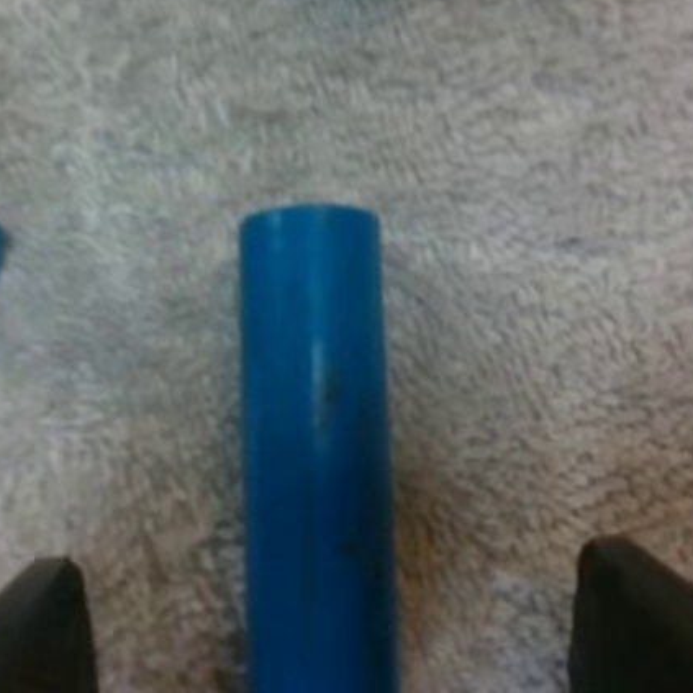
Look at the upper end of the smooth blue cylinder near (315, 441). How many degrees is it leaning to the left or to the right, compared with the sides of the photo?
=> 0°
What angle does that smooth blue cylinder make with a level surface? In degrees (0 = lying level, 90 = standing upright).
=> 0°
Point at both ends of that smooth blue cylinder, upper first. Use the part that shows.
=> (315, 206) and (315, 692)
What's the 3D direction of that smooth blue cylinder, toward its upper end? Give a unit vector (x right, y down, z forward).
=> [0.00, -0.99, 0.14]
